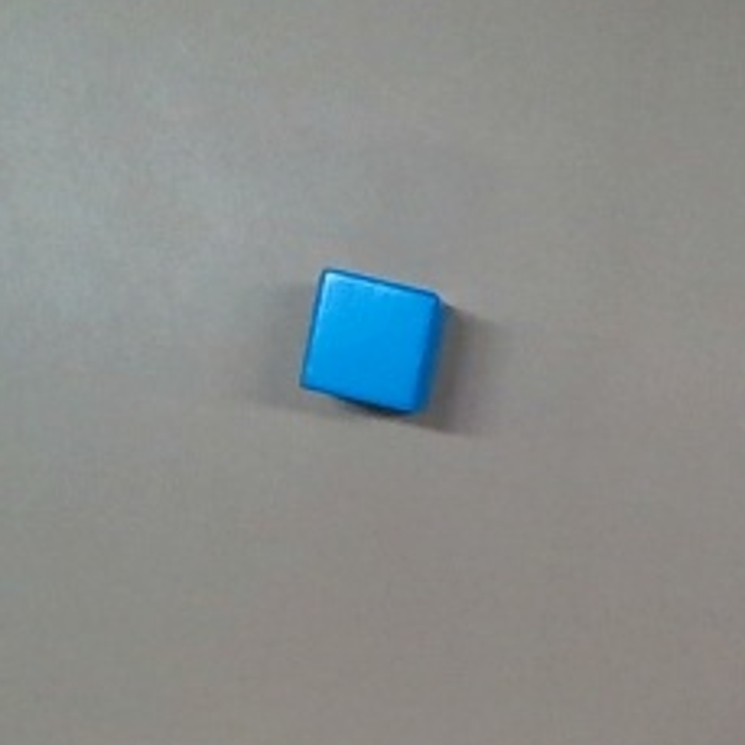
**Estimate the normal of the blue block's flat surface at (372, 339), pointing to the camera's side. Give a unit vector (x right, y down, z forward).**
x=-0.10, y=-0.07, z=-0.99

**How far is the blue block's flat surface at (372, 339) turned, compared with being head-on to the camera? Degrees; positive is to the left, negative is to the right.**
6

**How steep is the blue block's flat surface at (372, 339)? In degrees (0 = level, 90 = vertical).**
4°

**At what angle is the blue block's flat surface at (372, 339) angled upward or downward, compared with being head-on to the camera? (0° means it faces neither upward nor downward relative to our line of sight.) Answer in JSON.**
{"direction": "up", "degrees": 5}

